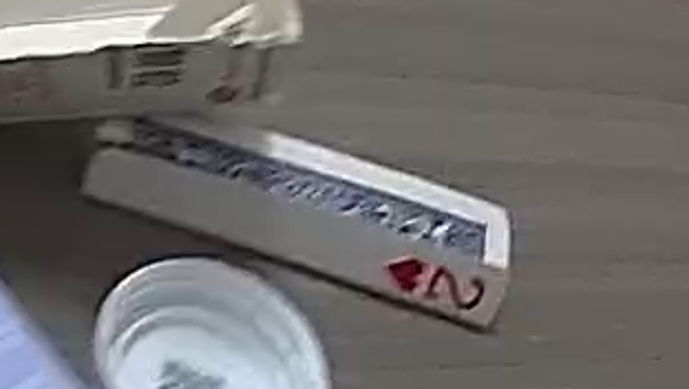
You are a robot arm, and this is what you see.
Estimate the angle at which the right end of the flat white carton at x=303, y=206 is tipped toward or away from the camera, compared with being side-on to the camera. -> away from the camera by 17 deg
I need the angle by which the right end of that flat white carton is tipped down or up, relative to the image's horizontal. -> down by 19 deg
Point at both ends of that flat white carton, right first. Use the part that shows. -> x=510, y=279 and x=91, y=138
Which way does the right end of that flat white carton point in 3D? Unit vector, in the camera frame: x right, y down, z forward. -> (0.91, 0.29, 0.31)
